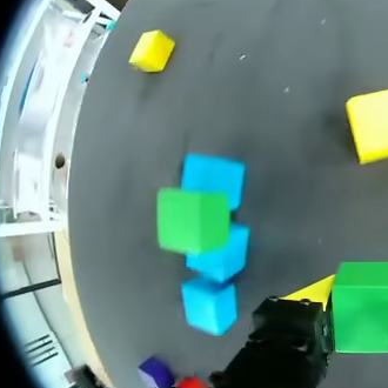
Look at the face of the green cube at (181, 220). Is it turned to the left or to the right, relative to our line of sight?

Left

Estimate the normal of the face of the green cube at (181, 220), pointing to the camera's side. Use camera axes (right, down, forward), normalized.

x=-0.63, y=-0.01, z=-0.77

